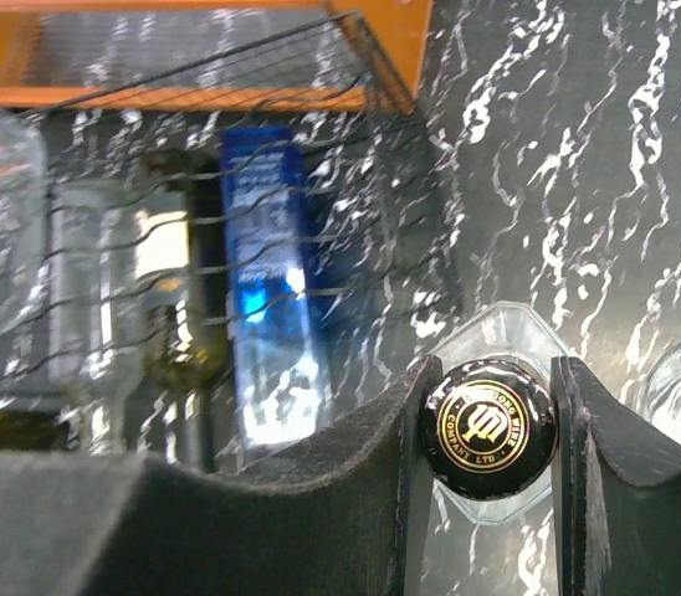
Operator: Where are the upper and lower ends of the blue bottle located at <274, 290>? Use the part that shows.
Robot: <263, 126> and <286, 451>
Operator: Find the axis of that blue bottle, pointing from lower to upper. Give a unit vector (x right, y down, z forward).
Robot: (-0.09, -0.95, 0.29)
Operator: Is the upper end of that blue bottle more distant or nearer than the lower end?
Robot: More distant
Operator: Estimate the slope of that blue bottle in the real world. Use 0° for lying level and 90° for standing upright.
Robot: 0°
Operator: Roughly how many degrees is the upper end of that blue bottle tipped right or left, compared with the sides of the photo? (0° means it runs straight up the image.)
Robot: Left by 4°
